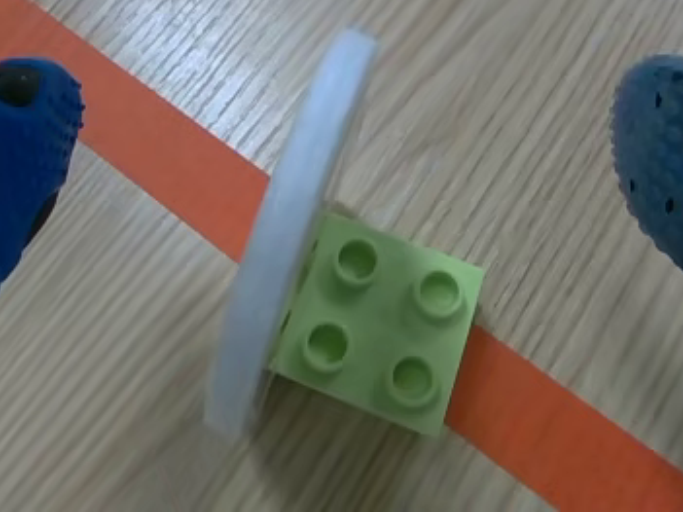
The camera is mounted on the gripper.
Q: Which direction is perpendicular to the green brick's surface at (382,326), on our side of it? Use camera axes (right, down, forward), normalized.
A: (0.00, -0.10, -0.99)
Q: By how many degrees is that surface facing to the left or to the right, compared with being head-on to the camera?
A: to the right by 3 degrees
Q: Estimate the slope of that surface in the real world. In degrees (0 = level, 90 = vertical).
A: 3 degrees
